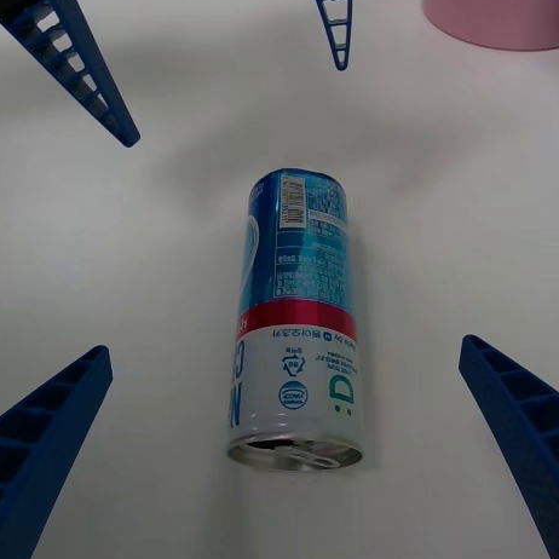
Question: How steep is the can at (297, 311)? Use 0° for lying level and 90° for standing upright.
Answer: 1 degree

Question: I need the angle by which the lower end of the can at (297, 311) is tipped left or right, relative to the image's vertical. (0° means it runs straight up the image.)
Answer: Left by 1 degree

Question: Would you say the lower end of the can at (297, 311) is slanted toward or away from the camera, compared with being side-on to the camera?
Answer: Toward the camera

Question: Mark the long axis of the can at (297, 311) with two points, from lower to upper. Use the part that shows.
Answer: (293, 470) and (300, 168)

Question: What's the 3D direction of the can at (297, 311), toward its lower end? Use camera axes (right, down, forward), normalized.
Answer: x=-0.04, y=0.86, z=-0.51

